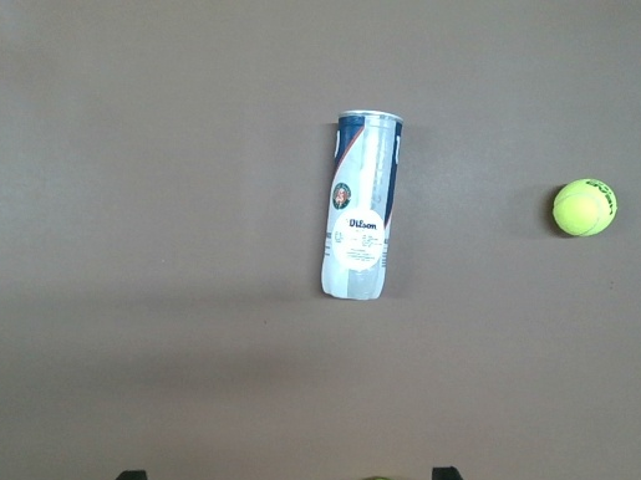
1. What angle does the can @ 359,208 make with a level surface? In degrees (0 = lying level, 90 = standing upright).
0°
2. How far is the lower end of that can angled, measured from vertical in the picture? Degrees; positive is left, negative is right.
7
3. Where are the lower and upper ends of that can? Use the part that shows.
349,298 and 371,111
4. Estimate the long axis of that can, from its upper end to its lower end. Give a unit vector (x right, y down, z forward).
(-0.11, 0.99, 0.04)
